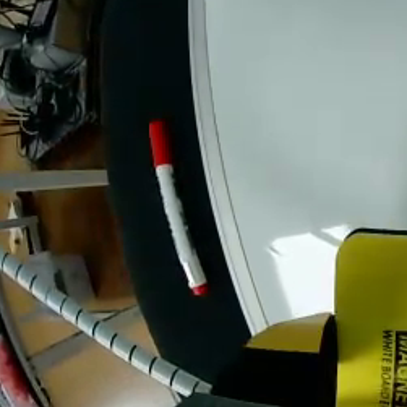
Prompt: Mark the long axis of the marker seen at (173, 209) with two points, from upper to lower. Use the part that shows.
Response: (155, 120) and (201, 295)

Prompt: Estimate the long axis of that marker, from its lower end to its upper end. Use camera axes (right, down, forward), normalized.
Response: x=-0.27, y=-0.96, z=0.09

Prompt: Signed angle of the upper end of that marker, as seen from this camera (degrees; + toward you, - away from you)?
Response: -6

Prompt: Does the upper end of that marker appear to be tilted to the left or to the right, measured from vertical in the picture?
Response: left

